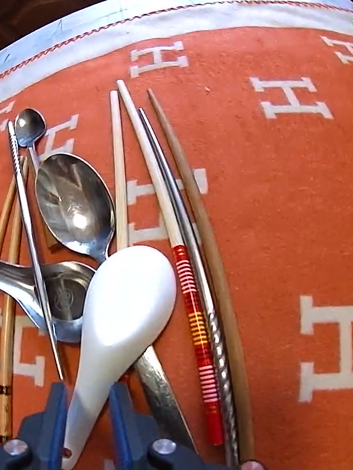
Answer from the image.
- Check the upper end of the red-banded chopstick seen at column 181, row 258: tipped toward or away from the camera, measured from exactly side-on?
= Away.
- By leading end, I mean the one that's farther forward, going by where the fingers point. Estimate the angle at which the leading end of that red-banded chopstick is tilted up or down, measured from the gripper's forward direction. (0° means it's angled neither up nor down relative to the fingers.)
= Up by 60°.
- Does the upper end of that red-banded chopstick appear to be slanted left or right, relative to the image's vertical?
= Left.
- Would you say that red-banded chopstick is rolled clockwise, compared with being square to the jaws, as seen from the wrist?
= No.
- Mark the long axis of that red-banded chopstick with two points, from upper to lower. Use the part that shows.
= column 117, row 80 and column 215, row 445
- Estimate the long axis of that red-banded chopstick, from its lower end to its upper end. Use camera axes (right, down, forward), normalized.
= [-0.24, -0.86, 0.45]
